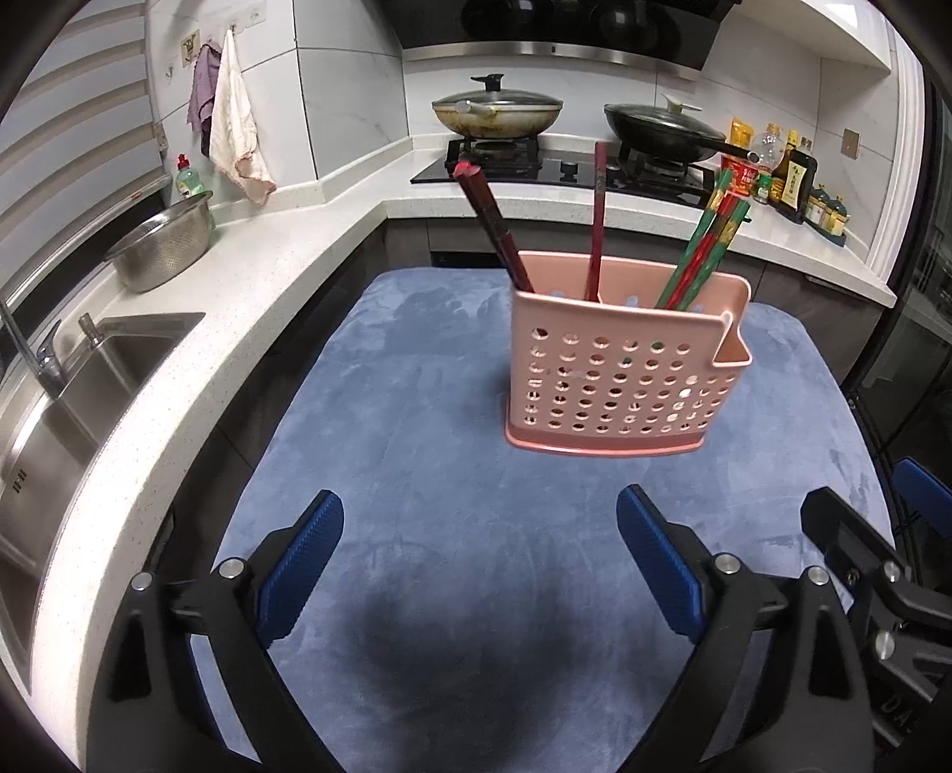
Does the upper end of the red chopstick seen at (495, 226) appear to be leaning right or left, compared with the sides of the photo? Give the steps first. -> Ends: upper (461, 160); lower (527, 294)
Result: Left
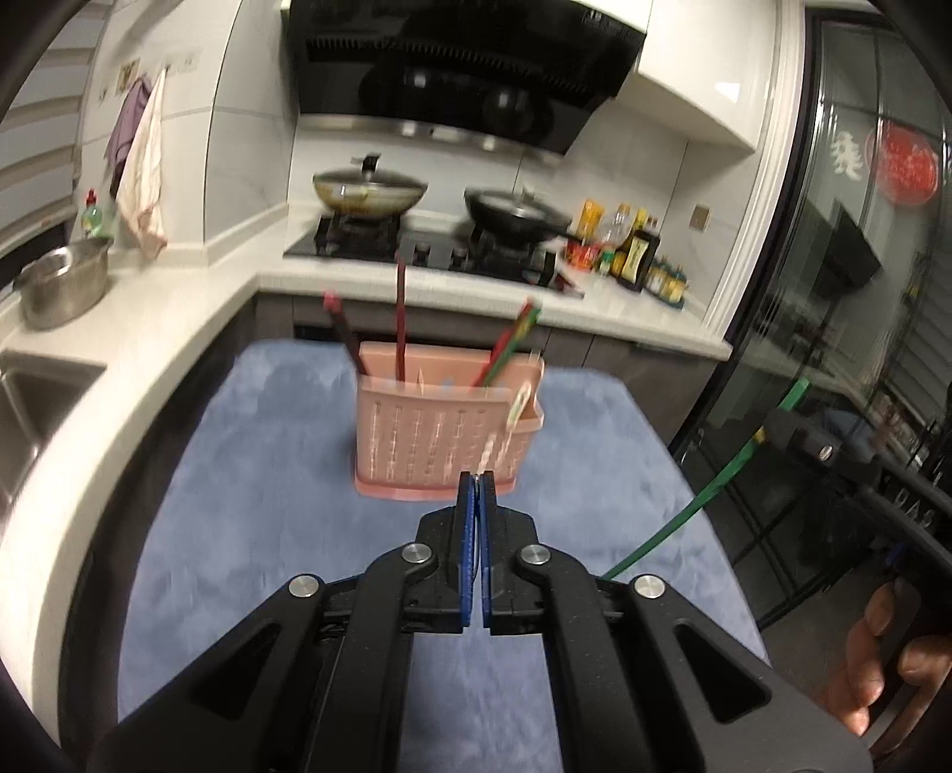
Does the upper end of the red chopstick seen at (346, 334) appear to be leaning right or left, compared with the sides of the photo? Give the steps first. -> Ends: upper (327, 292); lower (365, 376)
Result: Left
